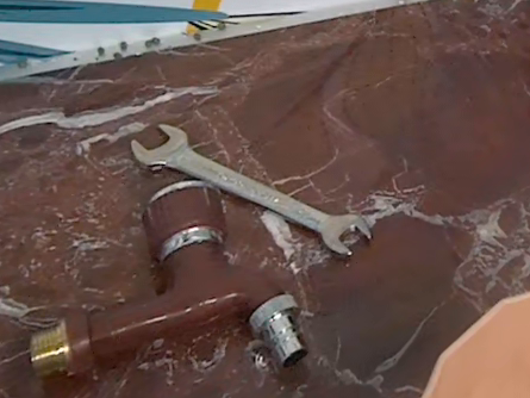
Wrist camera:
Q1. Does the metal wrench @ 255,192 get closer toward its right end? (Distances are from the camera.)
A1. yes

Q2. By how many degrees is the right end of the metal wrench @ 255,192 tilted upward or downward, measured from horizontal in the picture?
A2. 25° down

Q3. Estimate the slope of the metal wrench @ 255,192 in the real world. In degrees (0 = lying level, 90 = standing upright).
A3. 1°

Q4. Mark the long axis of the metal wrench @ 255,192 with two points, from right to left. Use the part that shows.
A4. 365,245 and 135,135

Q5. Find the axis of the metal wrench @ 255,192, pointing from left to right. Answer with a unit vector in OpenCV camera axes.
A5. x=0.84, y=0.42, z=-0.36

